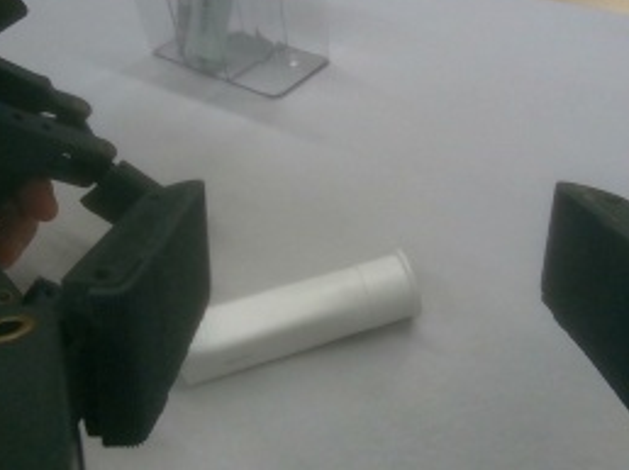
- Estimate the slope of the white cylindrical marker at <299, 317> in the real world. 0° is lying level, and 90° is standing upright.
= 2 degrees
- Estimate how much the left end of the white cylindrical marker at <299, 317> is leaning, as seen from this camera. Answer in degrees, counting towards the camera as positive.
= 1
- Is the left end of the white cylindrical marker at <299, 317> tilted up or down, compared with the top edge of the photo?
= down
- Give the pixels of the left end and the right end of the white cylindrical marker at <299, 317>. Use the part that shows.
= <177, 353> and <416, 282>
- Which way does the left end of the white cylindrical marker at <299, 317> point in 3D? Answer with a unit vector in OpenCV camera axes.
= (-0.96, 0.26, -0.08)
